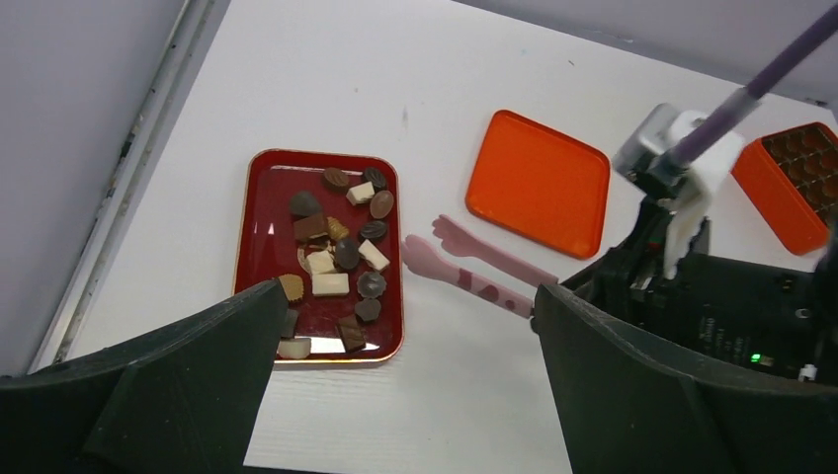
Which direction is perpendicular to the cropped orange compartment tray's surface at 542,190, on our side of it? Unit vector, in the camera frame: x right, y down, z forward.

(0.22, -0.42, -0.88)

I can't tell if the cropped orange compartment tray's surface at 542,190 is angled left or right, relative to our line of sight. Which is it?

Right.

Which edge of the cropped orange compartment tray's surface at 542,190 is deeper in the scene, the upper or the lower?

Upper.

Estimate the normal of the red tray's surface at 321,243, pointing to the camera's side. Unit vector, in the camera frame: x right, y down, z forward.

(0.21, -0.42, -0.88)

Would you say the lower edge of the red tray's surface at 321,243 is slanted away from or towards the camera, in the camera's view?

Towards.

